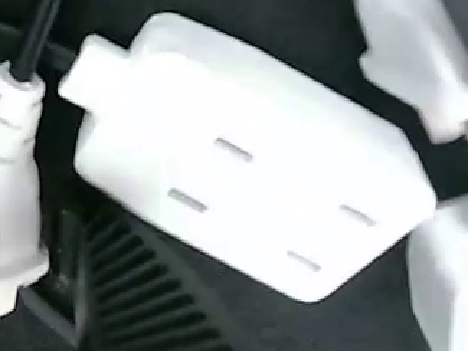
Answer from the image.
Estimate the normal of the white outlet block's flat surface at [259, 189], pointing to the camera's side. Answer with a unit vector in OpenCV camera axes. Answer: (0.08, 0.60, -0.79)
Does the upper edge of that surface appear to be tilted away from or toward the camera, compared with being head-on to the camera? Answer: toward
